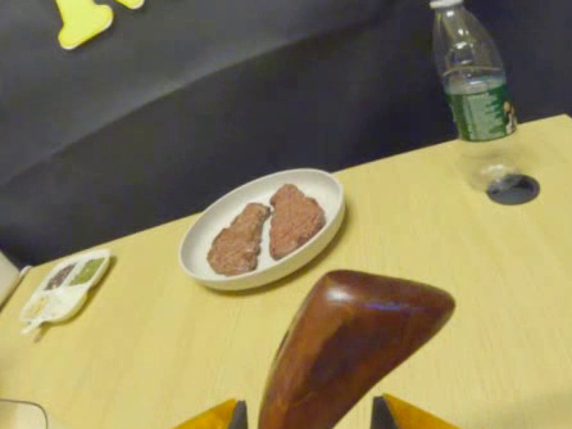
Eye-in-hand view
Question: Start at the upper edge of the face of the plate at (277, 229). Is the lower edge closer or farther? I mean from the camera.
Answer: closer

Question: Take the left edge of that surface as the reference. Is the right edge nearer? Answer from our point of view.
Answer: yes

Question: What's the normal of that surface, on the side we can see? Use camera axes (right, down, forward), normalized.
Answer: (-0.43, -0.73, -0.53)

